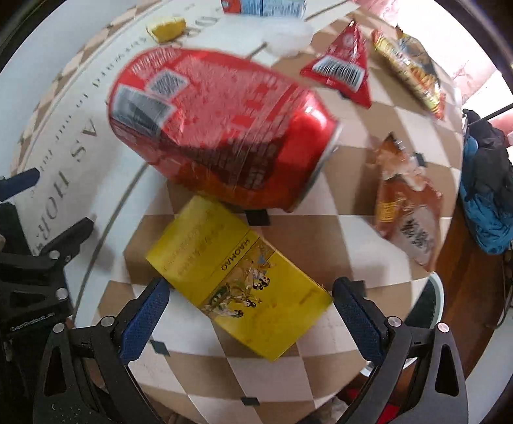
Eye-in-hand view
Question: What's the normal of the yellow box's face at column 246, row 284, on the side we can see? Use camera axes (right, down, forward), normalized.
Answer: [-0.03, -0.13, -0.99]

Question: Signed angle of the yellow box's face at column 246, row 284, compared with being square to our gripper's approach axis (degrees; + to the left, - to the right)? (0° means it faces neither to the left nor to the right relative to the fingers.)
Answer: 4

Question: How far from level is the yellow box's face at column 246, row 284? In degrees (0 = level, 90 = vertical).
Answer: 1 deg

